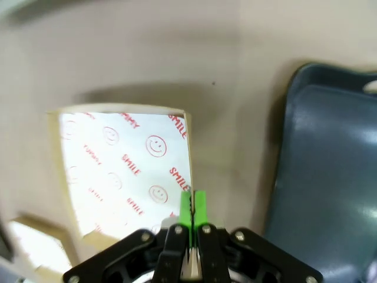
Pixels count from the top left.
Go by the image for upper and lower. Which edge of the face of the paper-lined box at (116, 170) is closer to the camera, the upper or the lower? Upper.
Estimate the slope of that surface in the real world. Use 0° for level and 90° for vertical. 8°.
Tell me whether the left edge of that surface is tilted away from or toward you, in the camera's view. Away.
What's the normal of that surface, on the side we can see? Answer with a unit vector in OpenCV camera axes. x=-0.24, y=0.31, z=-0.92
